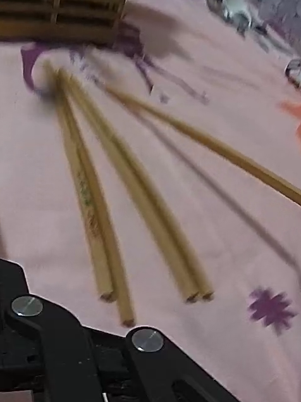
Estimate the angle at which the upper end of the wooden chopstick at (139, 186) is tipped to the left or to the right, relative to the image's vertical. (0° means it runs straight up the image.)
left by 31 deg
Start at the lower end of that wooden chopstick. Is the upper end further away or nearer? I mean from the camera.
further away
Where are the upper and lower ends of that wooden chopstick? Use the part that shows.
(66, 74) and (202, 302)
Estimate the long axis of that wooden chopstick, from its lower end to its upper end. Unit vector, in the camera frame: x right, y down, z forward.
x=-0.47, y=-0.75, z=0.47
